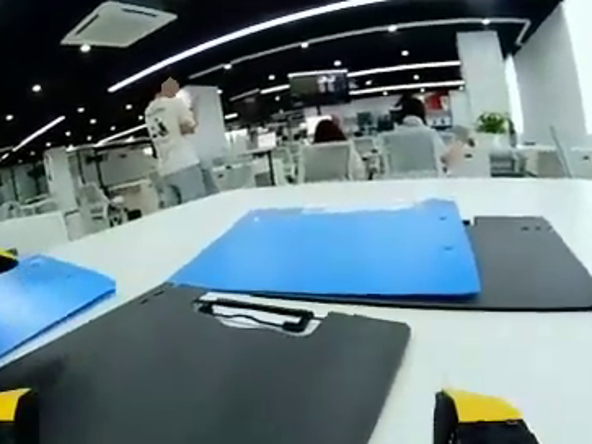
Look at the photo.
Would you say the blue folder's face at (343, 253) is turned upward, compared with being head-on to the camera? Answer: Yes
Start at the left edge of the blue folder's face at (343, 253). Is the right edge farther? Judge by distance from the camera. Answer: No
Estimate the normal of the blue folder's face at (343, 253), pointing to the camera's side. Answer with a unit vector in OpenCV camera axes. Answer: [-0.18, -0.93, -0.32]
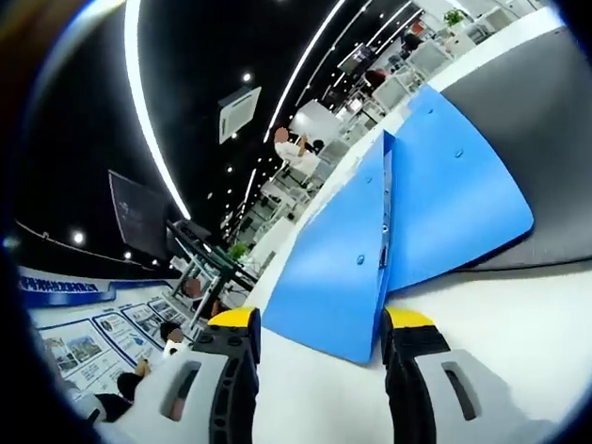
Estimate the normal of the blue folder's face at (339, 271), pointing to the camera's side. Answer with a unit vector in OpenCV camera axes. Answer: [-0.90, -0.39, -0.17]
